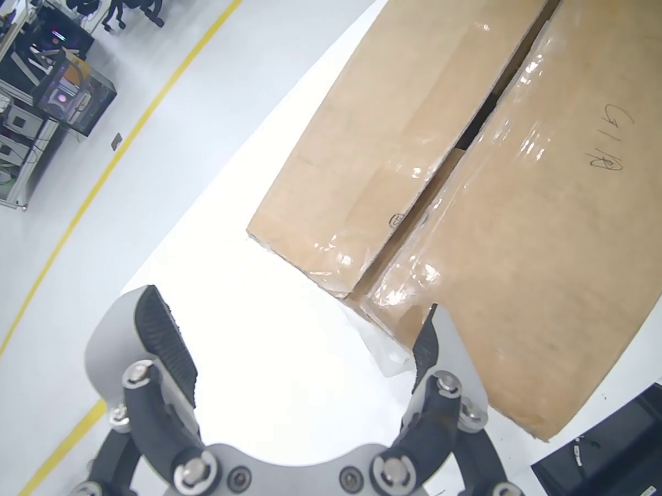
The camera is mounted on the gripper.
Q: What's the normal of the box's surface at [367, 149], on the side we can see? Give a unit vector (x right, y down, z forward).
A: [-0.38, -0.28, -0.88]
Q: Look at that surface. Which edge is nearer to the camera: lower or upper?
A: lower
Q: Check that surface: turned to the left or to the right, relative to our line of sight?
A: left
